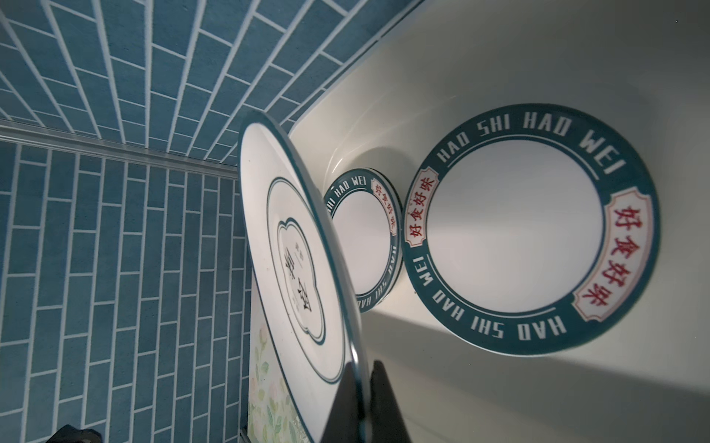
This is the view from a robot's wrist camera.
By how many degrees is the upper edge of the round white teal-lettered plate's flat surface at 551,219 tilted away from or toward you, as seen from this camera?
away from me by 3 degrees
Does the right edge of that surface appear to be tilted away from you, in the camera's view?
nope
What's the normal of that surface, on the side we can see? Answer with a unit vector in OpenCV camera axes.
x=-0.78, y=-0.04, z=-0.62
